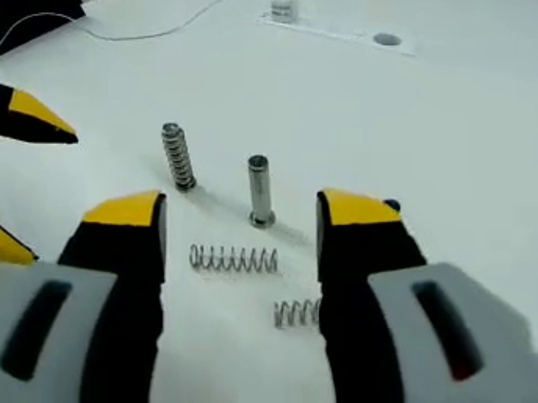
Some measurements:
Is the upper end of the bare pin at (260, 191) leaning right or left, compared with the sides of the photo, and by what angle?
4° left
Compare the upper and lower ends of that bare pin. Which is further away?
lower
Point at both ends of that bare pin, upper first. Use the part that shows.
(257, 155) and (262, 227)
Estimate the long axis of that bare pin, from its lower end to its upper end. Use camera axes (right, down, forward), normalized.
[-0.03, -0.62, -0.79]
